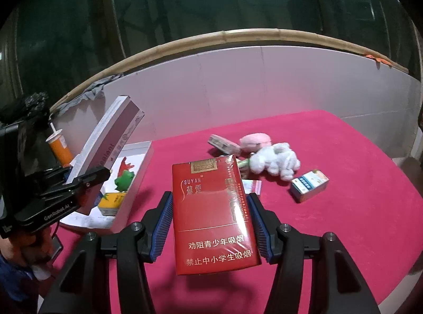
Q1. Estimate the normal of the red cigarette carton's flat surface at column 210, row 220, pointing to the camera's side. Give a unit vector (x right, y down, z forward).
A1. [-0.11, -0.61, -0.79]

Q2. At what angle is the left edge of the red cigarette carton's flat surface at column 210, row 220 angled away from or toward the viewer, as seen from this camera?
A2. 7° away

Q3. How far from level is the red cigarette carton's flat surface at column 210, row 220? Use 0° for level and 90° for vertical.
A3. 17°

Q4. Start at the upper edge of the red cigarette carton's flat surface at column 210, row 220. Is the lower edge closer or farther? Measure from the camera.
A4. closer

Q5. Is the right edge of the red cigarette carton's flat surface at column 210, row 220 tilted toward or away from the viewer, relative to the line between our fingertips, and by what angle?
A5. 7° toward

